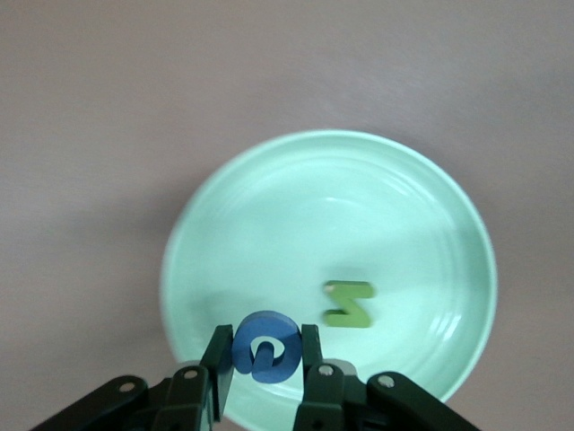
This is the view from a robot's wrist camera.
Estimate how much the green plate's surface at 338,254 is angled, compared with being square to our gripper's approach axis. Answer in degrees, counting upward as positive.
-3
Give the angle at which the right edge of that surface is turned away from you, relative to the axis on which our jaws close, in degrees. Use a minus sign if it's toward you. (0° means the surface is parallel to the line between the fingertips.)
-1
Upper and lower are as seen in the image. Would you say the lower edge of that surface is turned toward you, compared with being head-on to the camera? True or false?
false
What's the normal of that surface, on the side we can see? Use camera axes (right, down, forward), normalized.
(-0.02, 0.16, -0.99)
